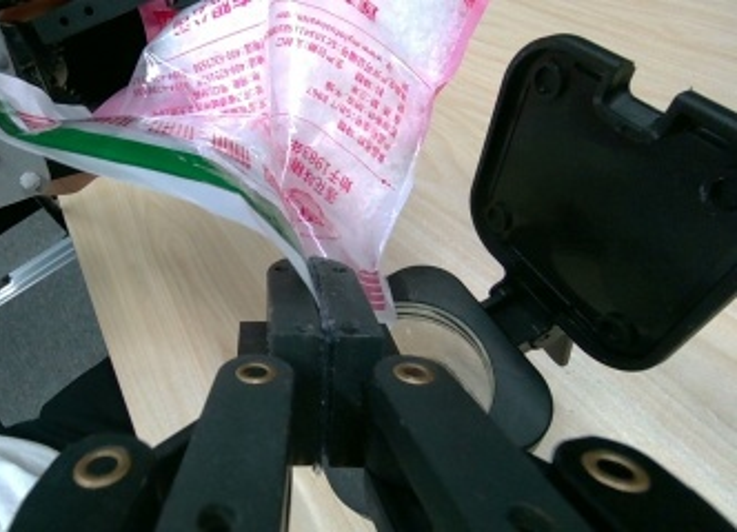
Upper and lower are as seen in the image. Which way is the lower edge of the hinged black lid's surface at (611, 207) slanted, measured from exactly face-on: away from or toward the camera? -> away
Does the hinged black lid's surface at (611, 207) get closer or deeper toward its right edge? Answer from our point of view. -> closer
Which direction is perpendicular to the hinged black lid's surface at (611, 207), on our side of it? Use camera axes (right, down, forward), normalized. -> x=-0.89, y=0.33, z=-0.31
